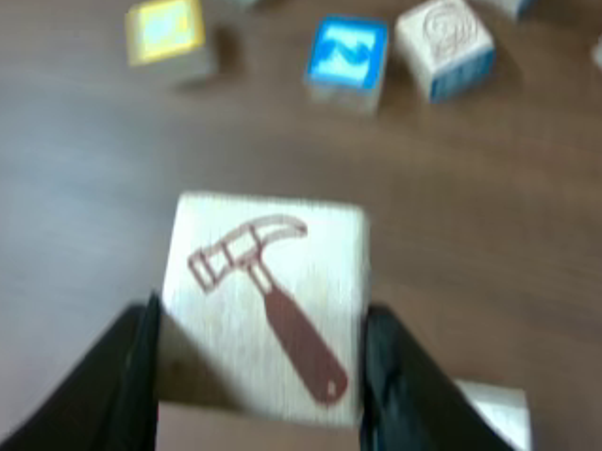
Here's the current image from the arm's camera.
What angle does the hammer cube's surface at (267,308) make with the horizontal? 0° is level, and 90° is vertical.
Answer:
8 deg
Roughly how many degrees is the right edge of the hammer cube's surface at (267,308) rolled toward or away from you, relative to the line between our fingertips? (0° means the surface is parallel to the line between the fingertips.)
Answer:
toward me by 3 deg
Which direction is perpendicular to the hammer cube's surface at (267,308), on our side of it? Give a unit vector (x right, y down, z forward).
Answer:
[0.01, -0.23, -0.97]
